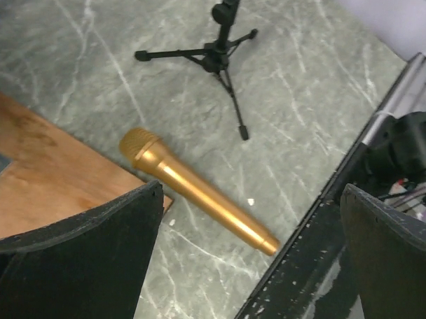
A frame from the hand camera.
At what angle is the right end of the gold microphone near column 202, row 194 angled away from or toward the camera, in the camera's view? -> 3° away
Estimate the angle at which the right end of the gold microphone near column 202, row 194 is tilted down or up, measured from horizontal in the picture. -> 37° down
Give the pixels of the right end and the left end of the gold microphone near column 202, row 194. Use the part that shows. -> column 277, row 251 and column 124, row 135
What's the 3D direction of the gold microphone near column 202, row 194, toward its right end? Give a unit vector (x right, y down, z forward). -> x=0.78, y=0.62, z=0.01
